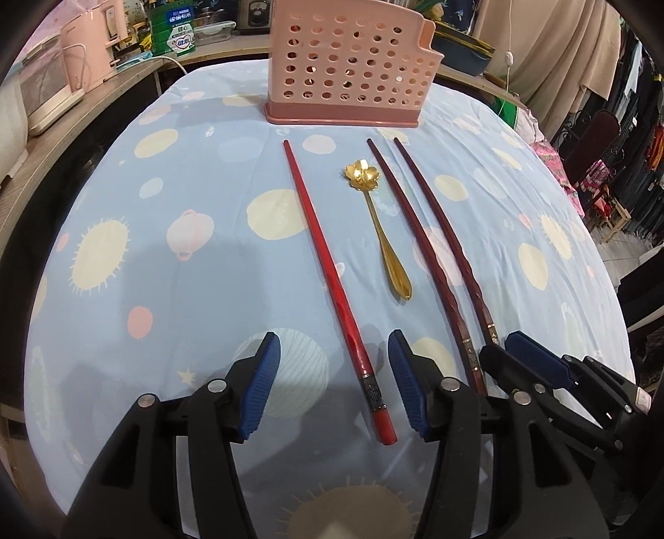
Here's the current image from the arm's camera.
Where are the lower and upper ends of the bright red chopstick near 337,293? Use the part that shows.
390,445 and 285,140
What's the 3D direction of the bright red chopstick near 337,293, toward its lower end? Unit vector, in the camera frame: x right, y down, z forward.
(0.30, 0.84, -0.45)
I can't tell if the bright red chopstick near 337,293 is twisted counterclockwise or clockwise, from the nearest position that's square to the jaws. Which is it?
Counterclockwise
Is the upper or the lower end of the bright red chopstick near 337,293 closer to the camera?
Lower
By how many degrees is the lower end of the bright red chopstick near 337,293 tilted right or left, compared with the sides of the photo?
19° right
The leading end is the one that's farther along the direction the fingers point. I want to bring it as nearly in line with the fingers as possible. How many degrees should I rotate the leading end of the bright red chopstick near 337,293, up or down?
Turn it 46° down
